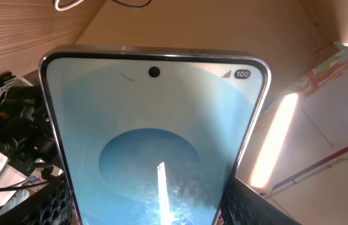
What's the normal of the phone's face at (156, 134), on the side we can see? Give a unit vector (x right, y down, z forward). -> (0.09, 0.50, -0.86)
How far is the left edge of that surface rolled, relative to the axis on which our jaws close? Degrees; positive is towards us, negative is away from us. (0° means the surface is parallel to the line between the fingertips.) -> -1
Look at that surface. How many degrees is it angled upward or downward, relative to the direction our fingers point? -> 4 degrees downward
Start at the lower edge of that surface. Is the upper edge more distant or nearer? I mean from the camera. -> Nearer
